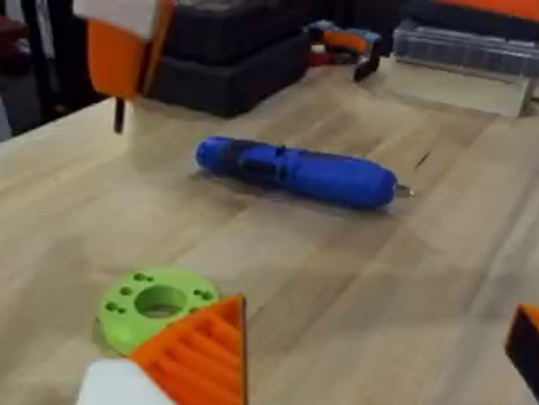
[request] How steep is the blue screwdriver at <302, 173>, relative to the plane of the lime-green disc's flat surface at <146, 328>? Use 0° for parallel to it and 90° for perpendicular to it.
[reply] 2 deg
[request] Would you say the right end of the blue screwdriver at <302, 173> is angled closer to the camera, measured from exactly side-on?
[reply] yes
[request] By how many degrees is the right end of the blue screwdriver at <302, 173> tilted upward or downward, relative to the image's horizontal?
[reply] 11 deg down
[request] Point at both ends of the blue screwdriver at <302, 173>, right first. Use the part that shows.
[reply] <410, 194> and <197, 152>
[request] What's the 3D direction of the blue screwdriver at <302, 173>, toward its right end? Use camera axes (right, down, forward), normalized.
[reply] (0.91, 0.20, -0.37)
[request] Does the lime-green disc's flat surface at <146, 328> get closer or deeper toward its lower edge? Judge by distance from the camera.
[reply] closer
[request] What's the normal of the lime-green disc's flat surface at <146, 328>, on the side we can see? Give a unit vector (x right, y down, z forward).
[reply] (0.02, -0.87, -0.49)
